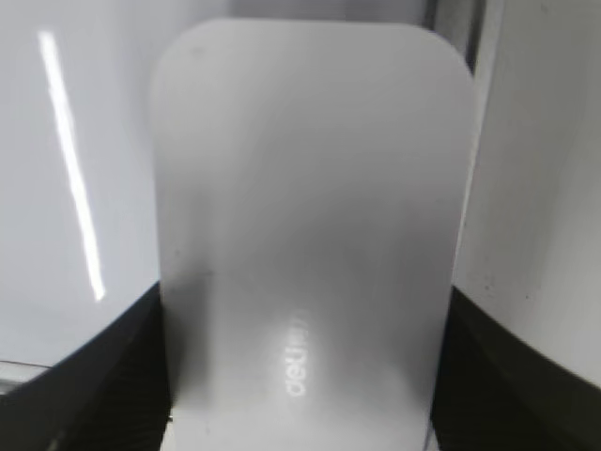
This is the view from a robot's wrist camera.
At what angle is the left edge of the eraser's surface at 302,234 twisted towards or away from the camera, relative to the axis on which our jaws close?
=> 4° away
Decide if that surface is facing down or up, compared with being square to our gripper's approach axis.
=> Up
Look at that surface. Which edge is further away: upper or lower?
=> Lower
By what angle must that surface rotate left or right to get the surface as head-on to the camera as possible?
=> Turn it 2° right
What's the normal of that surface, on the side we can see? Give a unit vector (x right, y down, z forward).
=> x=-0.05, y=0.30, z=-0.95
